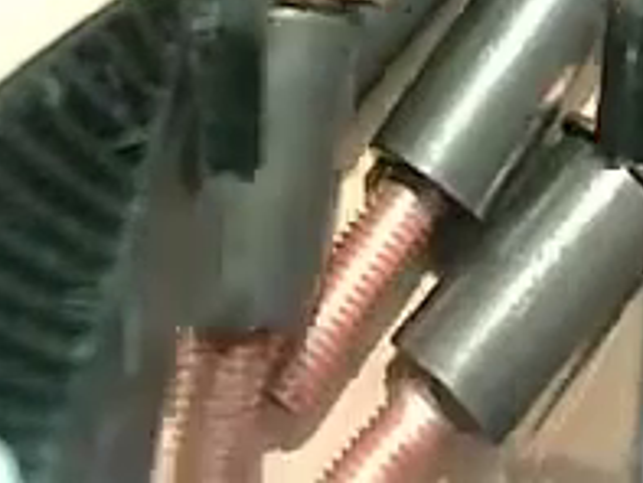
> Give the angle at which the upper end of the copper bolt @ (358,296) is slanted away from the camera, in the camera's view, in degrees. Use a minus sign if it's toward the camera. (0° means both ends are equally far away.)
-1
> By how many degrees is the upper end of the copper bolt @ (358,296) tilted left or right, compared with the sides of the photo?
27° right
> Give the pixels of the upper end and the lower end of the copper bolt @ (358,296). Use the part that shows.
(419,178) and (293,421)
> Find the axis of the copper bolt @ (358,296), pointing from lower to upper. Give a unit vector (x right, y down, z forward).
[0.49, -0.87, 0.00]
